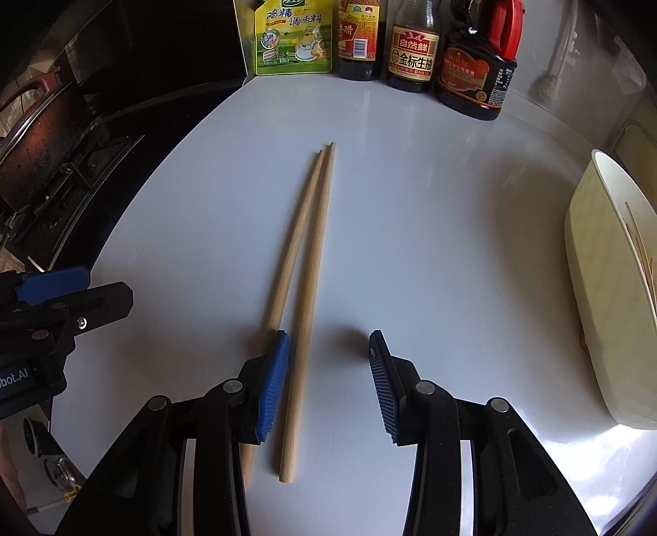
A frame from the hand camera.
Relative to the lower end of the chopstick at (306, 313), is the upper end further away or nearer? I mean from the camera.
Further away.
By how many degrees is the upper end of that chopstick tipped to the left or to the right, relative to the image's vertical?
8 deg right.
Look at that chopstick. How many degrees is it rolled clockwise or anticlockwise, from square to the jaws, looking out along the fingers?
8 deg clockwise.
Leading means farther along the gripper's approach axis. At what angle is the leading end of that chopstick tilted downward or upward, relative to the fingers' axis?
50 deg up.
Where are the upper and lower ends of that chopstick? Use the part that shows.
(333, 142) and (285, 483)
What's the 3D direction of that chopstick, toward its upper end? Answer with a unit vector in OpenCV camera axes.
x=0.10, y=-0.88, z=0.47
